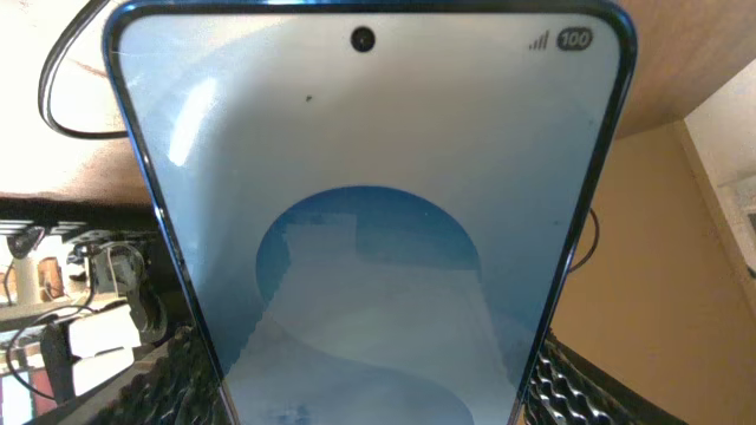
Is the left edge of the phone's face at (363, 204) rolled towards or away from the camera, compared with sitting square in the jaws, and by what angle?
away from the camera by 1 deg
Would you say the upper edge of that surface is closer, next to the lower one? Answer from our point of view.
yep
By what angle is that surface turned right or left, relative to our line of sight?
left by 4 deg
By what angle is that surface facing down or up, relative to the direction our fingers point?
down by 2 deg
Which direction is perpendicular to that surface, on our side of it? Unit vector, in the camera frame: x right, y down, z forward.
(-0.02, 0.47, -0.88)
